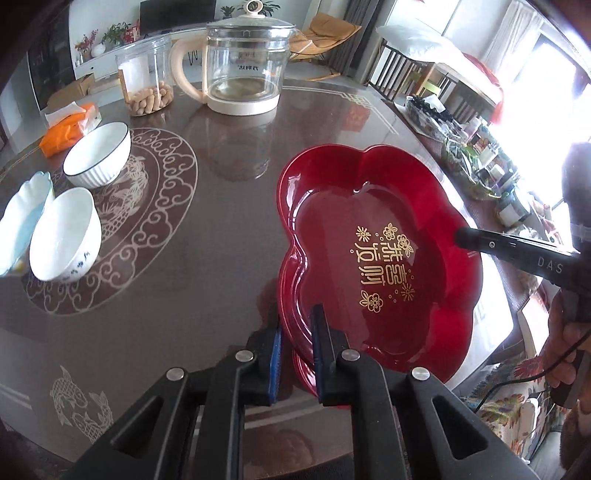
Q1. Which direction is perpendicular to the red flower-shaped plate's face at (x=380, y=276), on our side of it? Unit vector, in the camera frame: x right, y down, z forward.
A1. (0.20, -0.39, -0.90)

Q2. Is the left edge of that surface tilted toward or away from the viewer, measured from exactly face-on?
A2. Toward the viewer

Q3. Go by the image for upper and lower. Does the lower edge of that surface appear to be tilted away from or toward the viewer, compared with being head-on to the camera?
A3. Toward the viewer

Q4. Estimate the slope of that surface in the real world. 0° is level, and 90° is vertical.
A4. 6°

